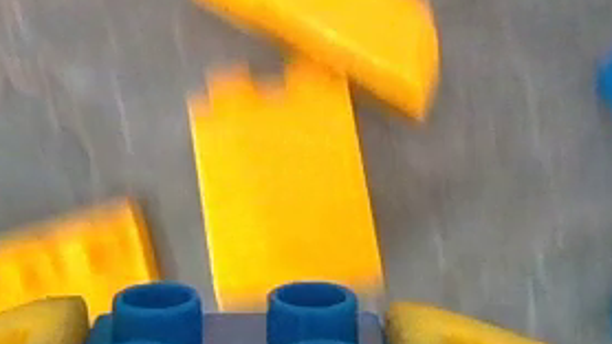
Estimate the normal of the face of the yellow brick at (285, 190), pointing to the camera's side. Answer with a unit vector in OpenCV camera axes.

(-0.10, -0.06, -0.99)

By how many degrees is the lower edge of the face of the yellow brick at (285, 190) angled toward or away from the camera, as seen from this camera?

Toward by 2 degrees

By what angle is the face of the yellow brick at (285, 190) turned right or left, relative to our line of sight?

Left by 7 degrees

